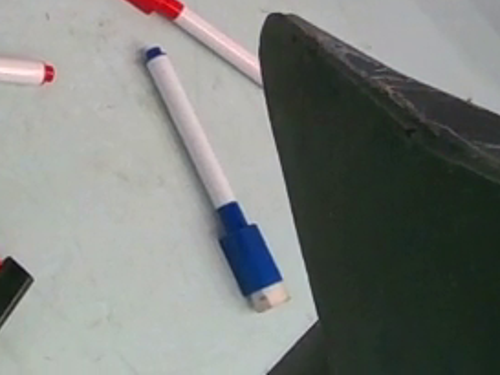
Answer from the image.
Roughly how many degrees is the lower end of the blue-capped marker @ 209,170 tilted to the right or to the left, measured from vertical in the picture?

25 degrees to the right.

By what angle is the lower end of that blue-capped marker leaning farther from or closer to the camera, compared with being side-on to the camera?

9 degrees closer to the camera.

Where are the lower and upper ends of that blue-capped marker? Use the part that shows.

274,307 and 150,47

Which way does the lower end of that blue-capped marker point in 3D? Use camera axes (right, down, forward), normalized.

x=0.42, y=0.90, z=-0.12

